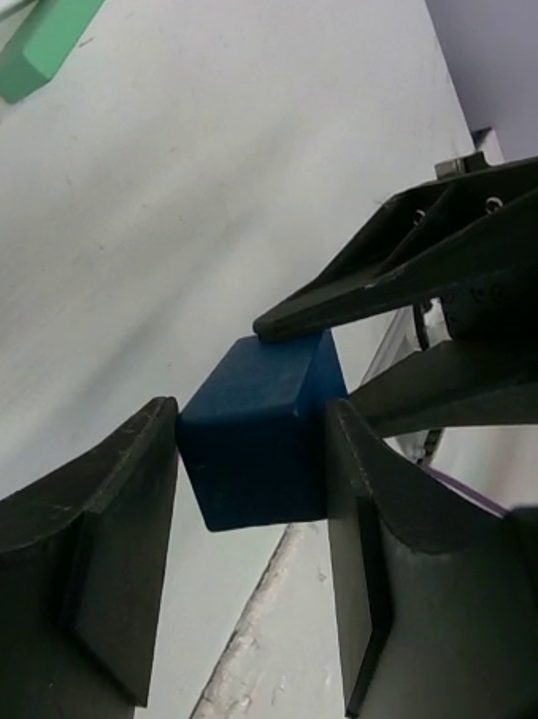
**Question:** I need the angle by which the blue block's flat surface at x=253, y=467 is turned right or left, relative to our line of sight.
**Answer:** 9° left

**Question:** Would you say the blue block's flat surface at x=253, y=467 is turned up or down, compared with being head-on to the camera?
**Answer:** down

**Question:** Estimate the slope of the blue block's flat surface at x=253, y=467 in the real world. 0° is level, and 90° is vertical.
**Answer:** 63°

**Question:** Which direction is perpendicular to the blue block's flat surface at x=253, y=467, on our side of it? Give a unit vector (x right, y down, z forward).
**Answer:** x=-0.12, y=0.38, z=-0.92

